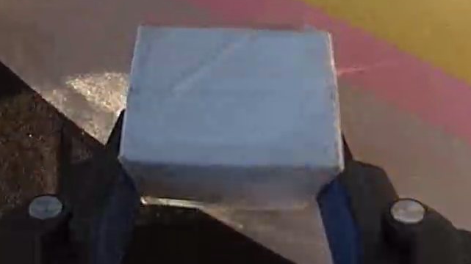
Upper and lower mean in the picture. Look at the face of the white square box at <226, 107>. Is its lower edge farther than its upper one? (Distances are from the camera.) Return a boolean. false
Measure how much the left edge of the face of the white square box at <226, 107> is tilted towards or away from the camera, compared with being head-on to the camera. away by 1 degree
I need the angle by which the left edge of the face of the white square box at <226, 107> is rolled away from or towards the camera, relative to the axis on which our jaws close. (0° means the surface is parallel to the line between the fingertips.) away by 1 degree
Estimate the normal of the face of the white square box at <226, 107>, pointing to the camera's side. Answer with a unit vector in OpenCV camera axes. [0.00, -0.36, -0.93]
